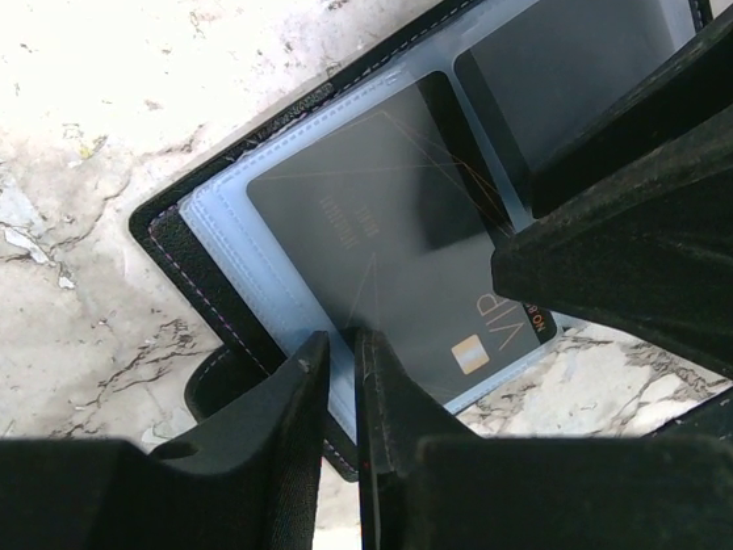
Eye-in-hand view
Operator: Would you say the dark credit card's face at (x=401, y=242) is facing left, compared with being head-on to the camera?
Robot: No
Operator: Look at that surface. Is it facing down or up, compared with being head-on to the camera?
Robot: Down
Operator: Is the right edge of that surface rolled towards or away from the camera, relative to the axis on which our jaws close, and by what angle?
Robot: Away by 12 degrees
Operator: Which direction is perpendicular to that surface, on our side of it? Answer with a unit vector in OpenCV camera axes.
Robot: x=0.21, y=0.37, z=-0.91
